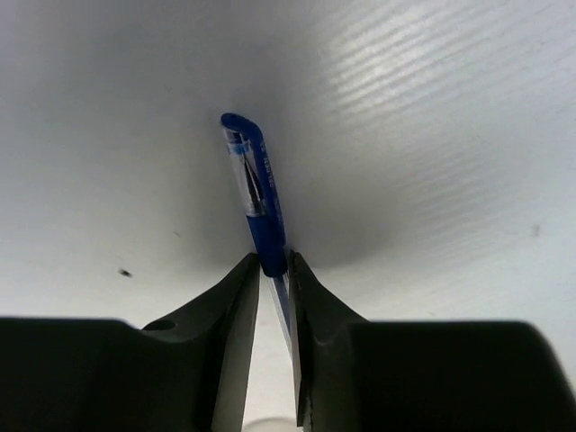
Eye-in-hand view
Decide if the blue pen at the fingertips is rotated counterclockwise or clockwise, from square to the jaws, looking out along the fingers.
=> CCW
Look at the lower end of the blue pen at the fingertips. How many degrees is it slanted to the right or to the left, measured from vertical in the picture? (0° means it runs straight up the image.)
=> 13 deg right
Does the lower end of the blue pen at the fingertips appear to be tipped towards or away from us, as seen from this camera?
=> away
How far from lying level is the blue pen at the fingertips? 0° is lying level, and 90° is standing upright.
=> 4 deg
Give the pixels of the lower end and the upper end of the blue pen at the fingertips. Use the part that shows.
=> (293, 347) and (238, 110)
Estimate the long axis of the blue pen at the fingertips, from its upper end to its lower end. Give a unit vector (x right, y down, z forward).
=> (0.14, 0.80, 0.58)
